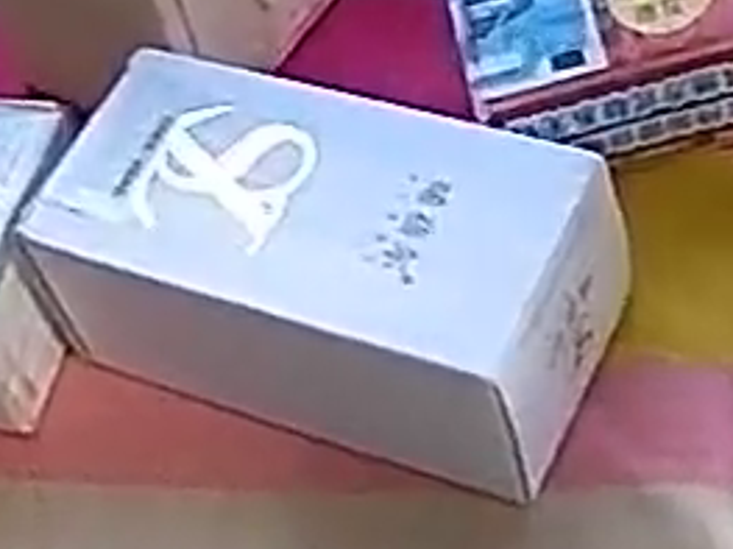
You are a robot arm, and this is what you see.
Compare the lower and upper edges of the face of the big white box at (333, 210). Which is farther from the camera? the upper edge
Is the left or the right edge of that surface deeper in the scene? the left edge
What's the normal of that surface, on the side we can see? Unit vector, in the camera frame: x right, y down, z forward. (-0.20, -0.57, -0.79)
